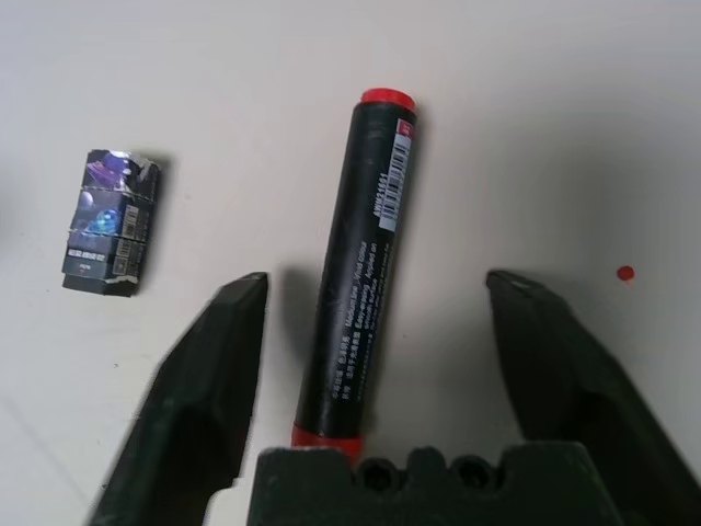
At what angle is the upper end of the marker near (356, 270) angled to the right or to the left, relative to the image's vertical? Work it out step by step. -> Ends: upper (390, 89); lower (321, 453)
Result: right by 11°
